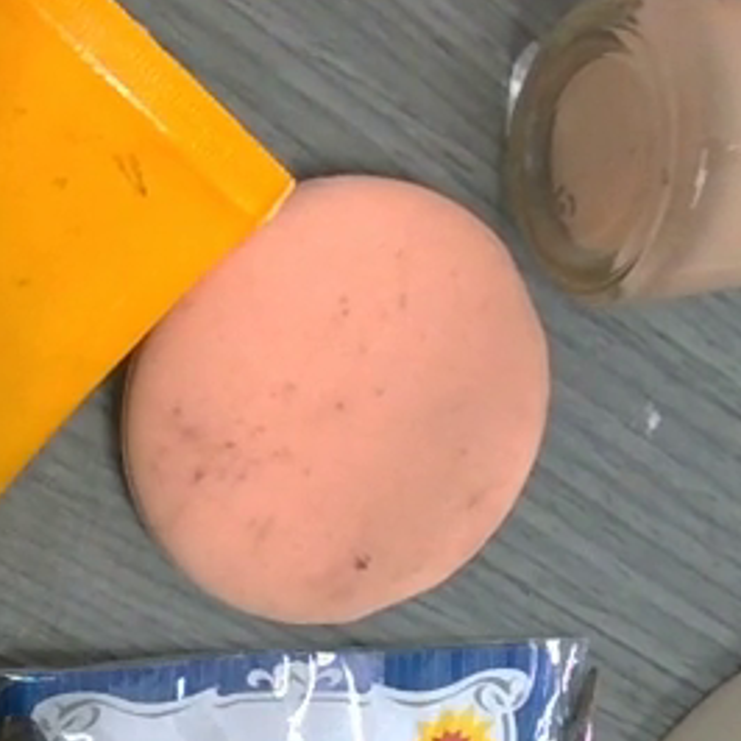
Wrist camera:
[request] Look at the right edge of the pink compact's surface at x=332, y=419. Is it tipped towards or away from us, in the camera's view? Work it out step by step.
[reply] Normal (right, down, forward): [0.47, 0.16, -0.87]
Result: Away from us.
